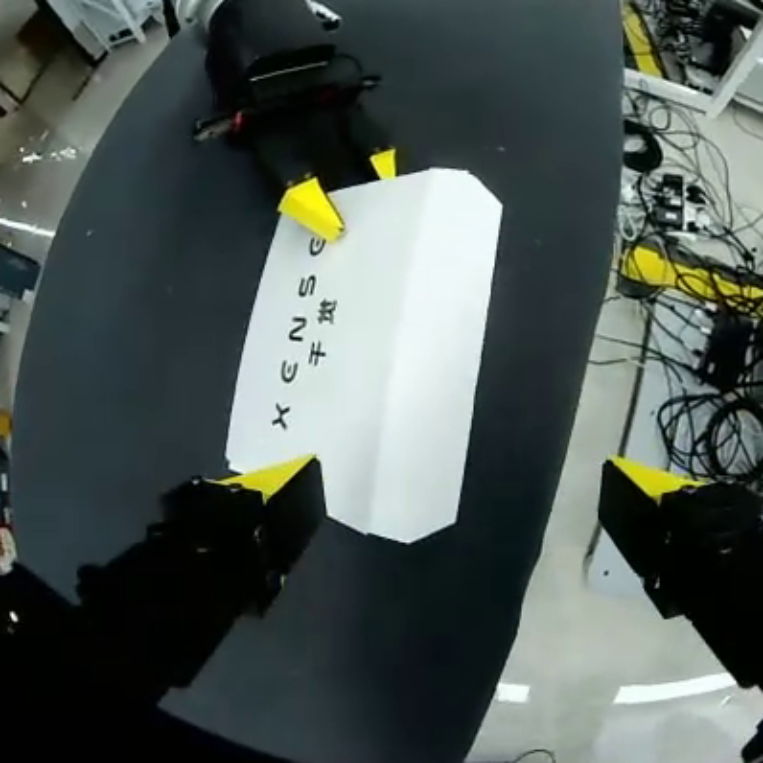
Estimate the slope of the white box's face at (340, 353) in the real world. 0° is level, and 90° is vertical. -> 27 degrees.
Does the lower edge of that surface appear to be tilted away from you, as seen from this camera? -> No.
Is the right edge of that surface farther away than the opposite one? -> No.
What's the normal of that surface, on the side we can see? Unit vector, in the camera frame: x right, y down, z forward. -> x=-0.64, y=-0.15, z=-0.76
